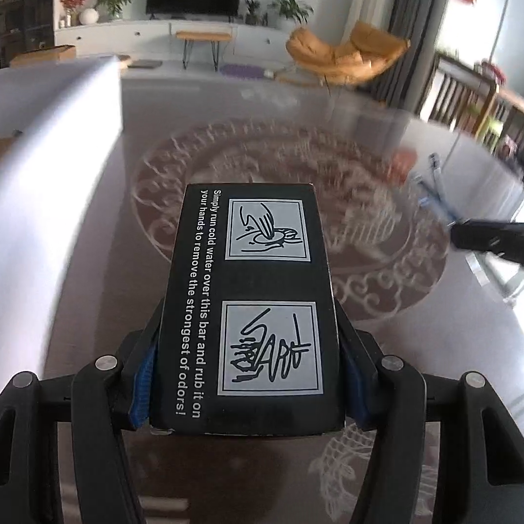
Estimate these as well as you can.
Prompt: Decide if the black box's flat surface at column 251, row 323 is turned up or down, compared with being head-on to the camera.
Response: Up

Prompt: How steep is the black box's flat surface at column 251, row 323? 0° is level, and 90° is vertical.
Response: 12 deg

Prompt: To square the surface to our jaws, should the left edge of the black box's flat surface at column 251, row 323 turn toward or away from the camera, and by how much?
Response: Turn it toward the camera by 1 deg

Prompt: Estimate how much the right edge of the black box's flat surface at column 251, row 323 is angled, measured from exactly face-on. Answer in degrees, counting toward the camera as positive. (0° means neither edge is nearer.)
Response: -1

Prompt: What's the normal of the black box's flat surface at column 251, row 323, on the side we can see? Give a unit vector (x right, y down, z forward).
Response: x=0.05, y=-0.50, z=-0.86

